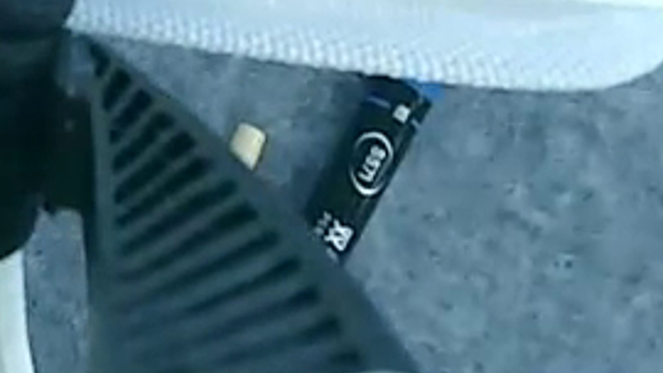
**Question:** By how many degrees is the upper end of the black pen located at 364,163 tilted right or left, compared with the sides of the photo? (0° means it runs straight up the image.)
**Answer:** right by 27°

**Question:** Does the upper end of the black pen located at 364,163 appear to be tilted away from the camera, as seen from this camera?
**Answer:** yes

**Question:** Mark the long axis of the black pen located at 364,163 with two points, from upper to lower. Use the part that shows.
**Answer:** 407,79 and 320,248

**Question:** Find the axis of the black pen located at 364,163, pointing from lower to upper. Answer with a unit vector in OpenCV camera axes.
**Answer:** x=0.48, y=-0.87, z=0.15

